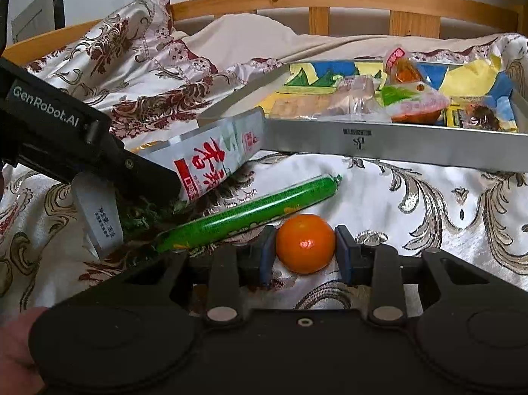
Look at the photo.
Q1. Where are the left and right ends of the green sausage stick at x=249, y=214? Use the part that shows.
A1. x=156, y=247 and x=342, y=179

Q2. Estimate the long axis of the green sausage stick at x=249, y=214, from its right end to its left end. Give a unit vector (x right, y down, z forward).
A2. [-0.93, 0.34, -0.14]

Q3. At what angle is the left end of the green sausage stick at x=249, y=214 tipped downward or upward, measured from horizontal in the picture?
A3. down by 20°

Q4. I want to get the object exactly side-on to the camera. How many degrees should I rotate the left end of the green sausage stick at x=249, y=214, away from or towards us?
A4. turn it away from us by 5°

